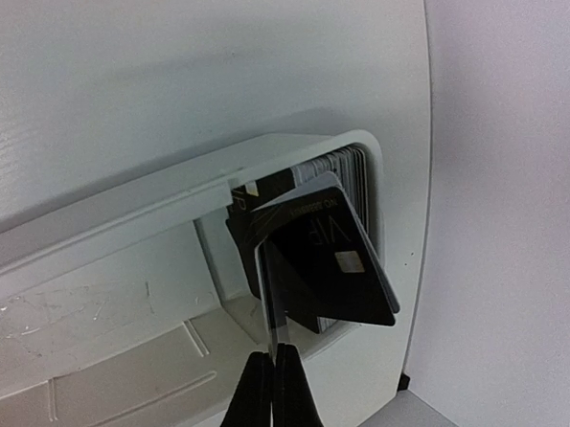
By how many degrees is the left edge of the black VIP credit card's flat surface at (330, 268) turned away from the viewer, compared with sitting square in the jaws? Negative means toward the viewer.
37

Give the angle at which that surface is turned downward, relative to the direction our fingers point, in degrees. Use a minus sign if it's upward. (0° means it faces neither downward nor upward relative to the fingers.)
13

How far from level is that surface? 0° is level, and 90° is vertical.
70°

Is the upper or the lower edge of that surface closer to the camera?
upper

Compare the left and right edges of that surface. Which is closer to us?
right

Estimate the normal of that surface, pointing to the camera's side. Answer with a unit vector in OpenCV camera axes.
[-0.55, 0.55, -0.63]

